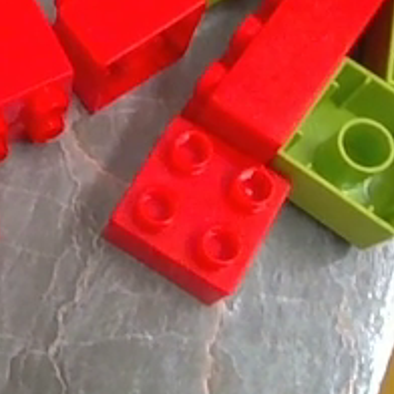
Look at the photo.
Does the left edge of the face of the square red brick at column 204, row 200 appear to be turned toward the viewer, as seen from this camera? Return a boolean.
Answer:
True
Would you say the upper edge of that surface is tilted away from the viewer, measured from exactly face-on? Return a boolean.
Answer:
True
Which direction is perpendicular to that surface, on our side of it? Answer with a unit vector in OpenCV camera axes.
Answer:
[0.20, -0.19, -0.96]
